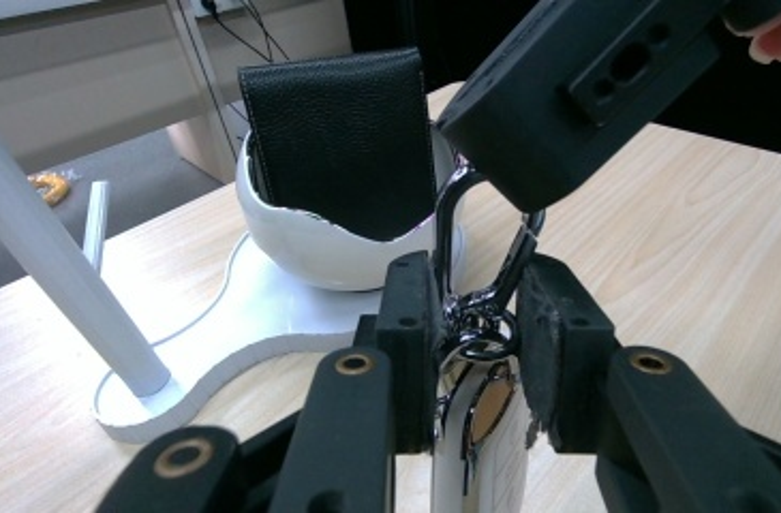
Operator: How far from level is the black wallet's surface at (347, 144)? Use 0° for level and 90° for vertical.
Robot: 73°
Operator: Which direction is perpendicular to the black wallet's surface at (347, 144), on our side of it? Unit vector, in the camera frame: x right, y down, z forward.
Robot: [0.18, 0.33, -0.93]
